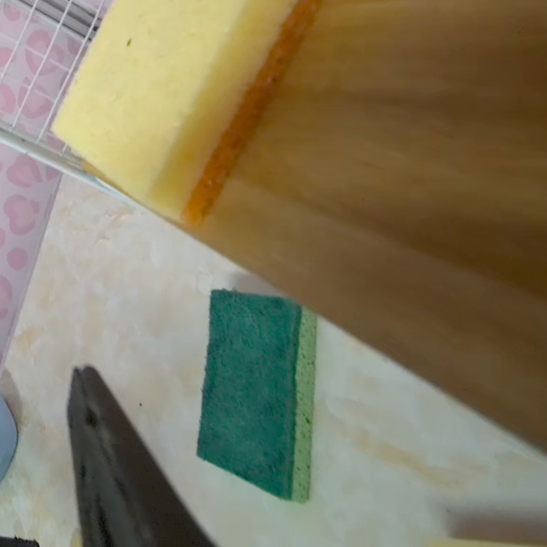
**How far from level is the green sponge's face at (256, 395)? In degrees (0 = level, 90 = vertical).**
2°.

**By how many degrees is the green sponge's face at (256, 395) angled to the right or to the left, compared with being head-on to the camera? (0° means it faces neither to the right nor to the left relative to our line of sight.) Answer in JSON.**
{"direction": "left", "degrees": 36}

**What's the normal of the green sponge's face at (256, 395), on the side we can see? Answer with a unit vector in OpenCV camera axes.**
(-0.56, -0.22, -0.80)

